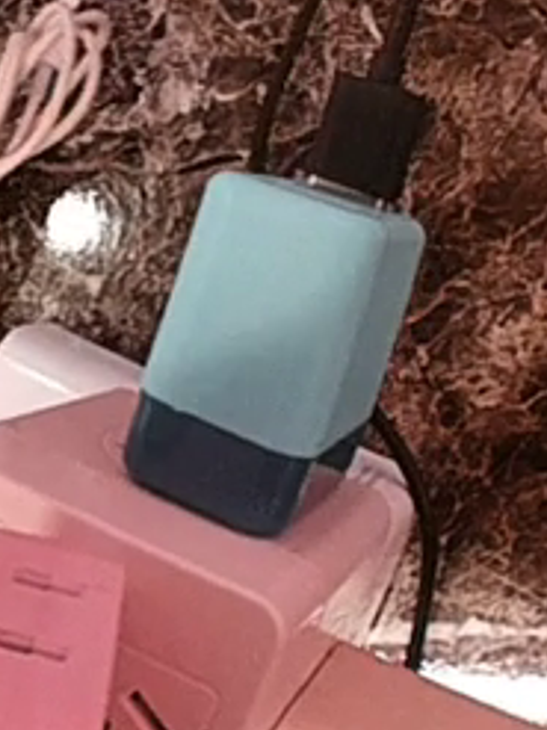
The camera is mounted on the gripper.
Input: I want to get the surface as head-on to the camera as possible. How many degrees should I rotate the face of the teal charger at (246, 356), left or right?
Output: turn it 17° right
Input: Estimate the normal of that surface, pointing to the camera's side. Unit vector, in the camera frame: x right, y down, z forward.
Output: (-0.26, -0.02, -0.97)
